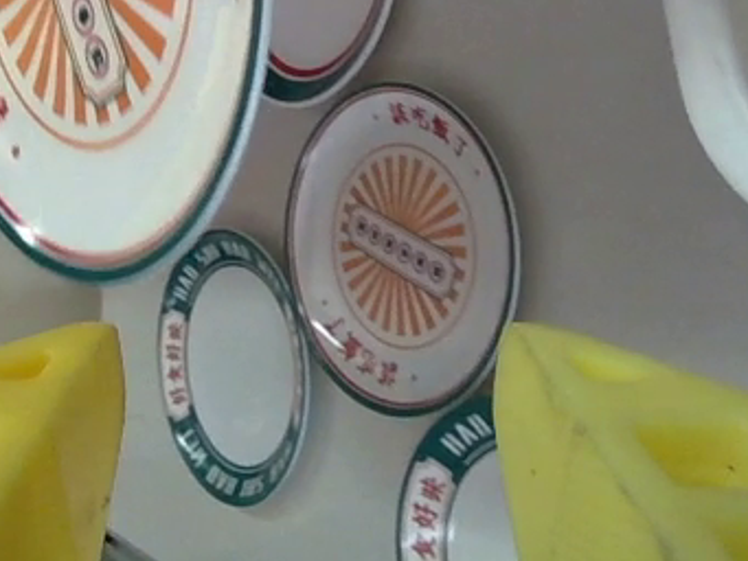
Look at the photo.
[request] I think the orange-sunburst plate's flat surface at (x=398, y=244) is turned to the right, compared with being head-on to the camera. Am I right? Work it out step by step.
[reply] Normal (right, down, forward): (-0.72, 0.07, -0.69)
Result: no
